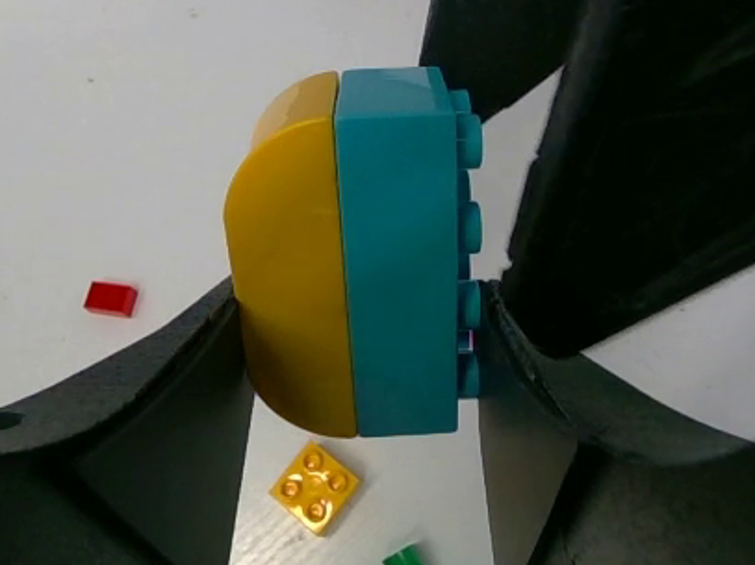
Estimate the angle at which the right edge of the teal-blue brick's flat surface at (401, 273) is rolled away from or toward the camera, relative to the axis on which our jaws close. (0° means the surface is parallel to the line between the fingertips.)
away from the camera by 4°
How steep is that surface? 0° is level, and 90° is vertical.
46°
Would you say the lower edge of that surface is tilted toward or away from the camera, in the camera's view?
away from the camera
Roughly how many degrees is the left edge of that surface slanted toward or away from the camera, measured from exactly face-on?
toward the camera by 4°
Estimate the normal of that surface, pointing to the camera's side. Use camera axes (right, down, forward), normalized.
x=0.03, y=0.43, z=-0.90
